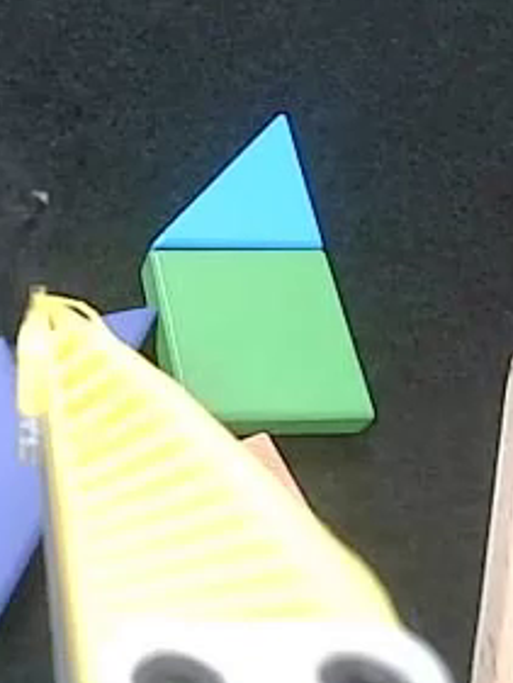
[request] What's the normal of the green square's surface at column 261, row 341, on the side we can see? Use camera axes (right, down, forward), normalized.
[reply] [0.33, -0.44, -0.84]
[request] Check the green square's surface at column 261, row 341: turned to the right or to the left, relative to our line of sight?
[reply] right
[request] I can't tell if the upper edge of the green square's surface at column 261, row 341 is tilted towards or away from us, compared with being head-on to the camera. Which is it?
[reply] away
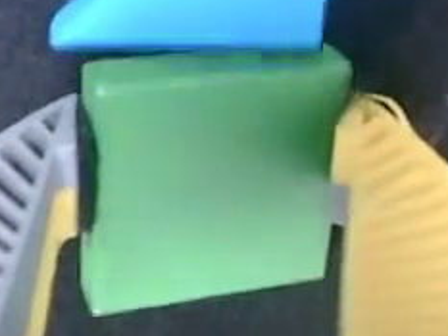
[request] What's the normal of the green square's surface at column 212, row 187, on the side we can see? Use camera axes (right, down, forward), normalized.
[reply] [0.18, 0.58, -0.80]
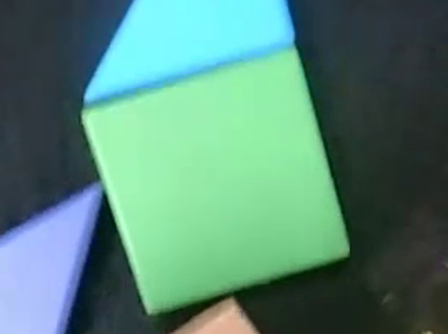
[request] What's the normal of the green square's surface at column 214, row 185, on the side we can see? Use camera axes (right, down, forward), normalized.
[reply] [0.06, 0.10, -0.99]
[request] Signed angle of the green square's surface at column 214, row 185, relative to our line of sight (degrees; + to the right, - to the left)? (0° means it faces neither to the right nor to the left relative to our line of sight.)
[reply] 3
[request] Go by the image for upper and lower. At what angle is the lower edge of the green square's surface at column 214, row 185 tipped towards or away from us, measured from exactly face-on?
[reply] 7 deg away
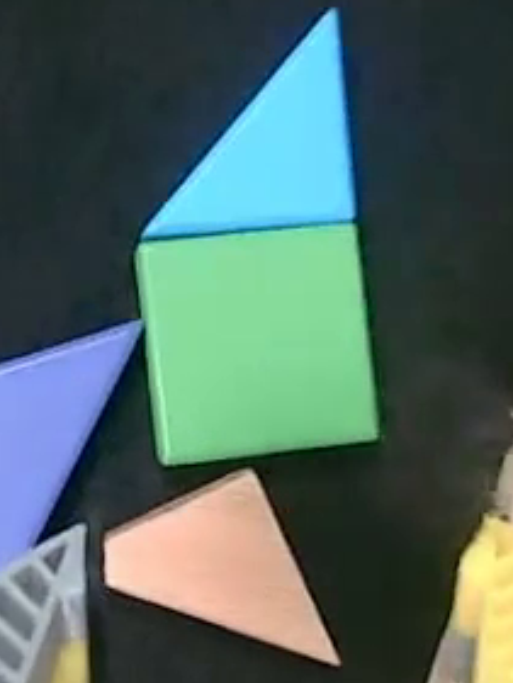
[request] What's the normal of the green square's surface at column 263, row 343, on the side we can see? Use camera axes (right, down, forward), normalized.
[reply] [0.18, -0.03, -0.98]
